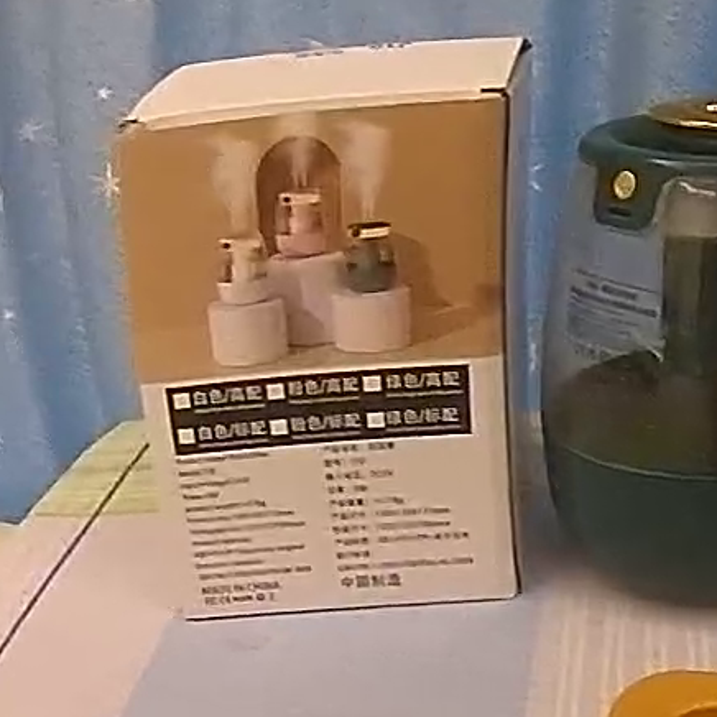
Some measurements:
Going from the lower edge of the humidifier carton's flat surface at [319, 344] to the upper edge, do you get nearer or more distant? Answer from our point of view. nearer
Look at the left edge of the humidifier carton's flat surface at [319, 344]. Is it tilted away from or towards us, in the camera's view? away from us
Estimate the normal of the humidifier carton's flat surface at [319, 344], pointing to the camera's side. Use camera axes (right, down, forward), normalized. (-0.18, 0.34, -0.92)
